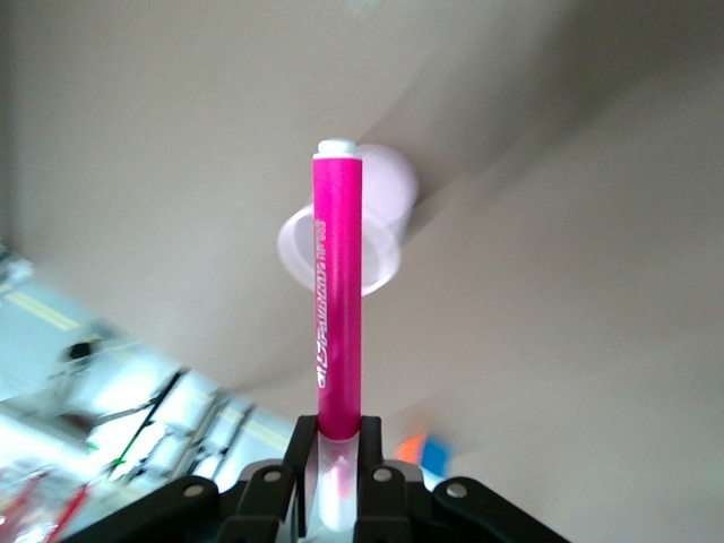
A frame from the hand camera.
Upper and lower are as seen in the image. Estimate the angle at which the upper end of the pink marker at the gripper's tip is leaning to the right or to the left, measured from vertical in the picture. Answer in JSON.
{"direction": "left", "degrees": 1}
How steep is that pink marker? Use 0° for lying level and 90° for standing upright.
25 degrees
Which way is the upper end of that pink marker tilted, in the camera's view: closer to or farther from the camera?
closer
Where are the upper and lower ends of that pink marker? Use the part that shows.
x=335, y=139 and x=340, y=531
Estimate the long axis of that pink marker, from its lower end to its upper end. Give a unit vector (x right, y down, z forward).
x=0.01, y=-0.95, z=-0.32
